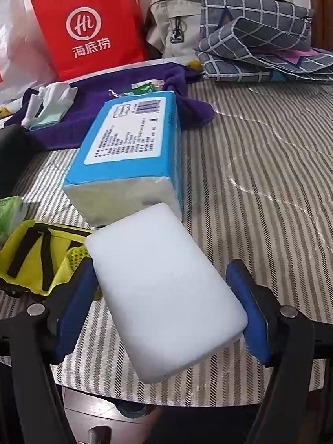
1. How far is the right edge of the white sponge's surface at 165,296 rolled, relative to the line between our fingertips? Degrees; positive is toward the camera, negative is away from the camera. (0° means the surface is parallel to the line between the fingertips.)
7
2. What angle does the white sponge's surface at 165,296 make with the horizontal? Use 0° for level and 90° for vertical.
3 degrees
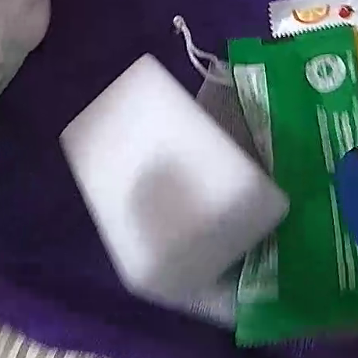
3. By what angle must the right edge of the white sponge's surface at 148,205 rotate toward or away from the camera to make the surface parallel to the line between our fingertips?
Turn it away from the camera by 35 degrees
